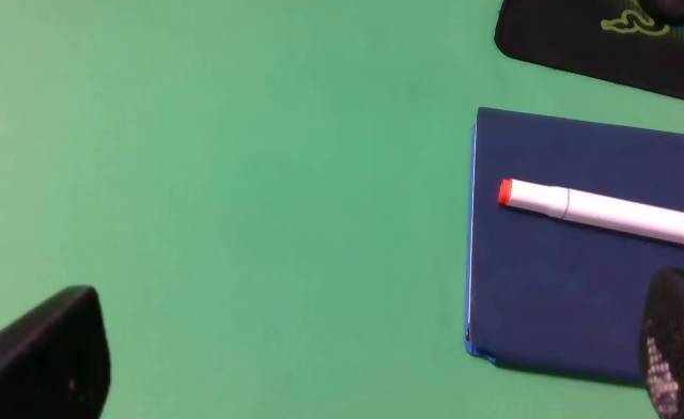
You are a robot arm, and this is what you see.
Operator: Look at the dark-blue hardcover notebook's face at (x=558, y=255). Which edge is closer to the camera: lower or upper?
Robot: the lower edge
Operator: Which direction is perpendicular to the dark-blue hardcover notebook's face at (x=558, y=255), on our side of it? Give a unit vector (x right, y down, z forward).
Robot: [0.01, -0.42, -0.91]
